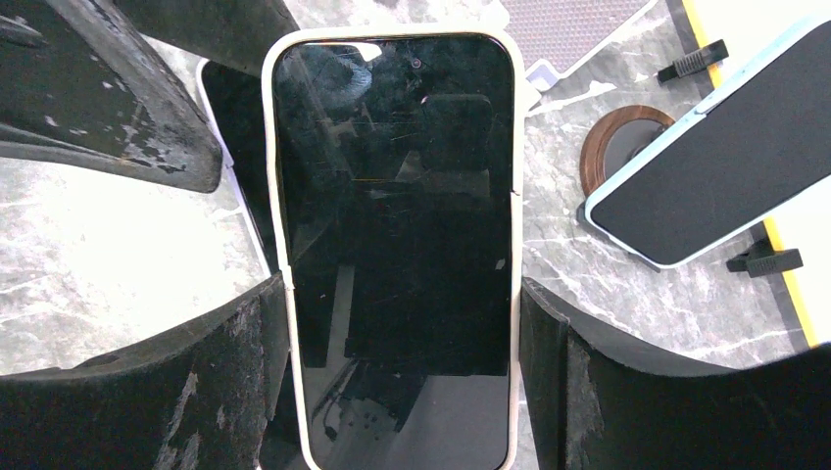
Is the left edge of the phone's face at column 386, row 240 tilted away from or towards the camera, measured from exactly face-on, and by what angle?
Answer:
Away from the camera by 7°.
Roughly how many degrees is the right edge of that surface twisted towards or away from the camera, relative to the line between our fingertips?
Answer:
Towards the camera by 2°.
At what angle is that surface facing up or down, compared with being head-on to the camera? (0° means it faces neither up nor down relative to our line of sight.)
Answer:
Down by 11°.
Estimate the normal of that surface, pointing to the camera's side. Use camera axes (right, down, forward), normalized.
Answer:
(-0.06, 0.19, -0.98)
